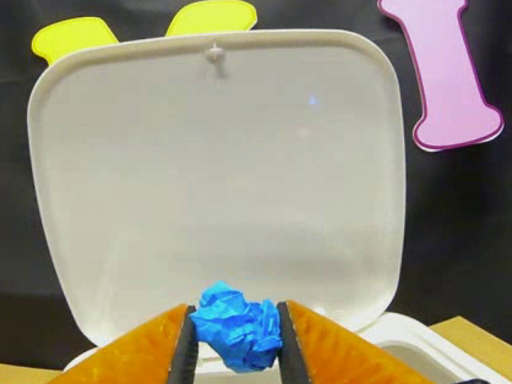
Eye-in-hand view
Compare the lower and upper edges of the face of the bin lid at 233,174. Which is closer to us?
Upper
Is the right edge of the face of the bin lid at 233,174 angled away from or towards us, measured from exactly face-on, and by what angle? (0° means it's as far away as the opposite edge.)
Away by 5°
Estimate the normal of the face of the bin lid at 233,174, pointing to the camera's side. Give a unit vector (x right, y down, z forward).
x=0.14, y=0.25, z=-0.96
